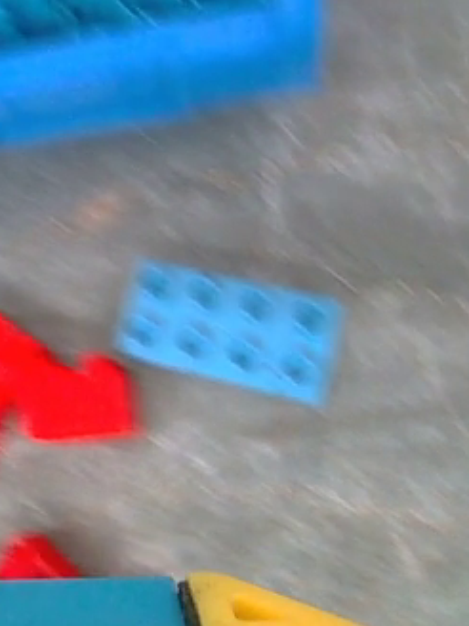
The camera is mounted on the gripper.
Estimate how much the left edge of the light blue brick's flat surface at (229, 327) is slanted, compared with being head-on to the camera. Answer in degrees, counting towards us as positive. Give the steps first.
Normal (right, down, forward): x=-0.07, y=-0.18, z=-0.98
Result: -4
